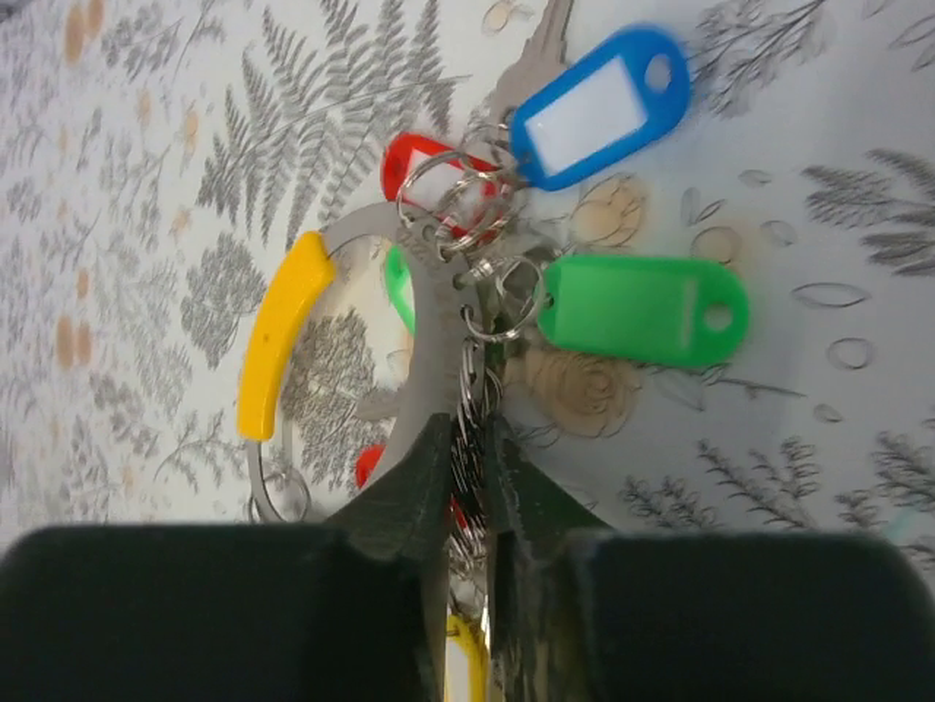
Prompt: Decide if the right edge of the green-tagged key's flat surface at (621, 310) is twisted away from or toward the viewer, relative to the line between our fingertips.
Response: toward the viewer

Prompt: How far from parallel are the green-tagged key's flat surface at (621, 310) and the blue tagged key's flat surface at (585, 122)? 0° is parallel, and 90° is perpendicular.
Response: 11 degrees

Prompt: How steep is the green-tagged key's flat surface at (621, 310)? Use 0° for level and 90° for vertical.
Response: 2 degrees

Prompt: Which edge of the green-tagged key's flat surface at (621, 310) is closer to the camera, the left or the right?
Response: the right edge

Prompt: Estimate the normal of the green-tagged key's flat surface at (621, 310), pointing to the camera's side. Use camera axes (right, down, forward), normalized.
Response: x=-0.63, y=0.04, z=-0.78

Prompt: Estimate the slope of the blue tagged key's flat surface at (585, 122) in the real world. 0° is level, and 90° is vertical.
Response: 12 degrees

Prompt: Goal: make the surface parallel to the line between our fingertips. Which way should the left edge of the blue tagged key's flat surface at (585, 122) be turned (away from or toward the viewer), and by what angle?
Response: turn it 40 degrees toward the viewer

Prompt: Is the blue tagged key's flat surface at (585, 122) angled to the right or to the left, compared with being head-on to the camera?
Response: to the left

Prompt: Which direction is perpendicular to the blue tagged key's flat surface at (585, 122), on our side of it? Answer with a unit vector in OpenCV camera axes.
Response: x=-0.66, y=0.22, z=-0.72

